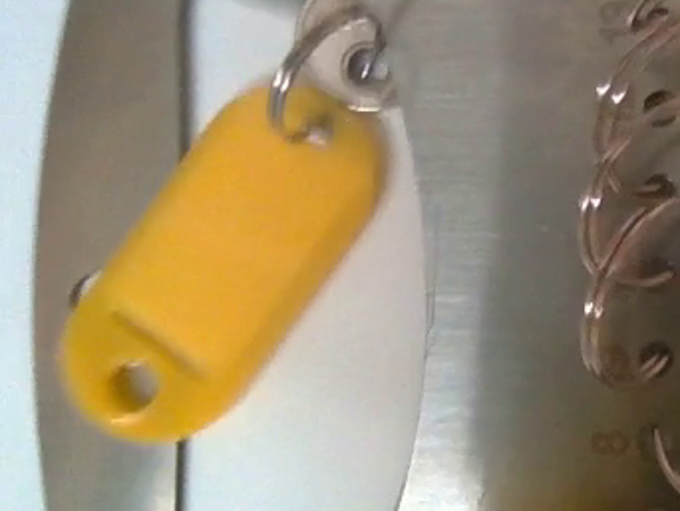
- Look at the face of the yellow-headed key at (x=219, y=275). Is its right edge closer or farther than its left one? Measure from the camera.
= closer
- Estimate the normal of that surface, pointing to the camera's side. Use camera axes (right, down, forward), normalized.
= x=-0.34, y=0.02, z=-0.94
